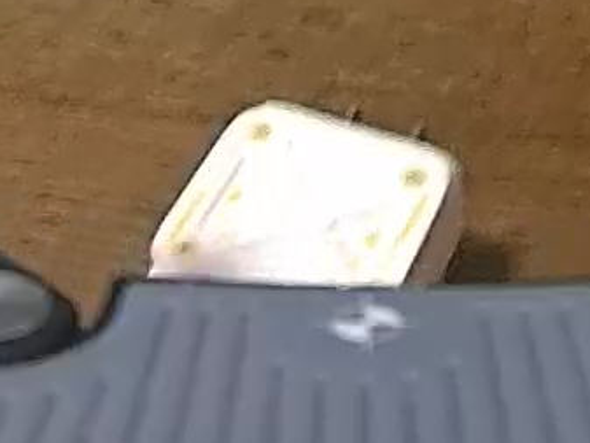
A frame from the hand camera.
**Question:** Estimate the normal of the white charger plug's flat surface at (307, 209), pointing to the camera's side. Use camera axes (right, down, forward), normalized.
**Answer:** [-0.05, -0.59, -0.80]

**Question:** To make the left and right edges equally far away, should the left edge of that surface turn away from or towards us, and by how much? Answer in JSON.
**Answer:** {"turn": "towards", "degrees": 3}

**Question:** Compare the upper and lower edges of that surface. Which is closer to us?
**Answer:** lower

